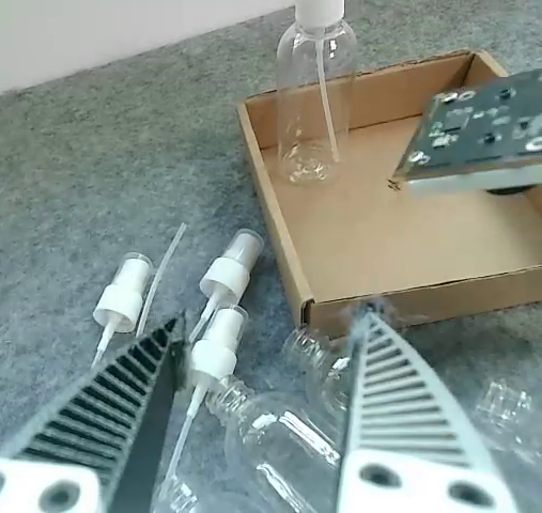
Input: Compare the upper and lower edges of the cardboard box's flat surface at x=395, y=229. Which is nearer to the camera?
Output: The lower edge.
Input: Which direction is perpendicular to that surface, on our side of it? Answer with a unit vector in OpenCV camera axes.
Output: x=-0.03, y=-0.59, z=-0.81
